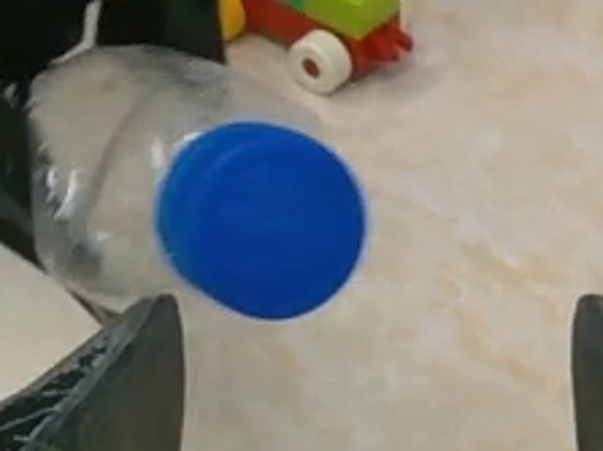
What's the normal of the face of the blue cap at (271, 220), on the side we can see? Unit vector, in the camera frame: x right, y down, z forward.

(0.34, 0.06, -0.94)

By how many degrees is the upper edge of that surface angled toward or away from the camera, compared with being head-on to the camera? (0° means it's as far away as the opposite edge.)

4° toward the camera.

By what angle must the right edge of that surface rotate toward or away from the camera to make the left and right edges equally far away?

Turn it 18° toward the camera.

